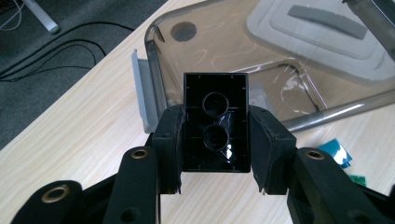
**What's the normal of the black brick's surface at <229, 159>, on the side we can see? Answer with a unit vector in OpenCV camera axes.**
x=-0.02, y=-0.14, z=-0.99

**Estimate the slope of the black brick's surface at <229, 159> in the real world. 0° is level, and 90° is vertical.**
16 deg

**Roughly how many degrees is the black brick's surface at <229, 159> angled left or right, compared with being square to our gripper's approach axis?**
left by 1 deg

